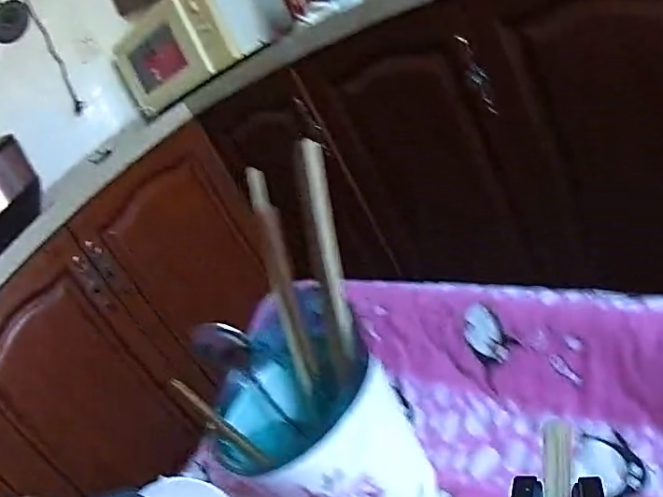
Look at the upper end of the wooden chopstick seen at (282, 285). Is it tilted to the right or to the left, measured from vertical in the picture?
to the left

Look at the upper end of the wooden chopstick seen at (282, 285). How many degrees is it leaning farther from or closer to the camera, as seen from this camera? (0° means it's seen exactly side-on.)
7° closer to the camera

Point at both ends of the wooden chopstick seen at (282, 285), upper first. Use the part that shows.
(257, 165) and (314, 403)

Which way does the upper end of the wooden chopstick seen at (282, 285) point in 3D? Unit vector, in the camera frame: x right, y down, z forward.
[-0.22, -0.97, -0.09]

